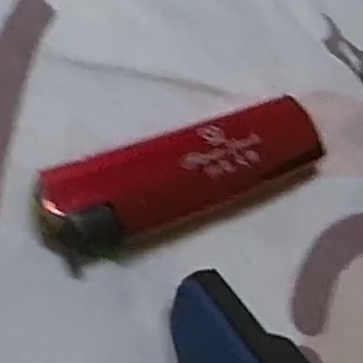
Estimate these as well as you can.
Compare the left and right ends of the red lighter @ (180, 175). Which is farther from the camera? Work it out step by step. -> Ends: left (43, 226); right (314, 119)
Axis, right to left (right, down, forward): [-0.78, 0.30, -0.54]
Result: right
